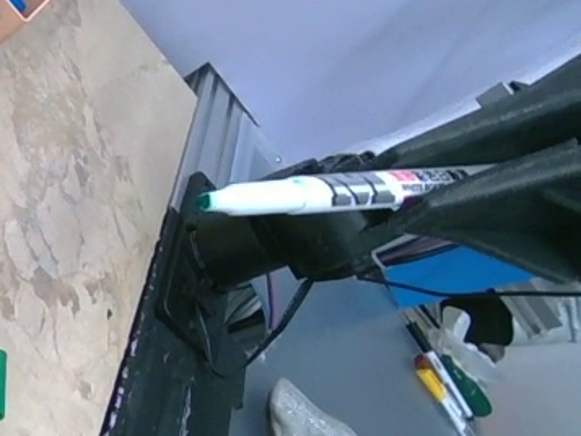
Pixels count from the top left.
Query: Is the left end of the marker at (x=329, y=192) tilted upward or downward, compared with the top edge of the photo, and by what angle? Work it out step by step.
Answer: Ends: left (x=197, y=204); right (x=489, y=178)
Result: 5° downward.
